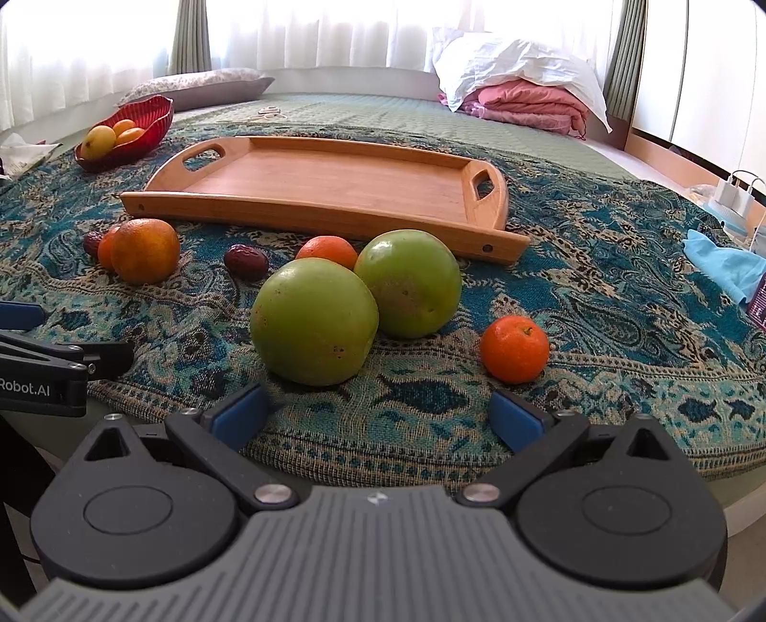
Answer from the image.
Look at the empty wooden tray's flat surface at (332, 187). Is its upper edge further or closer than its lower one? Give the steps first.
Normal (right, down, forward): (0.09, -0.79, -0.61)
Result: further

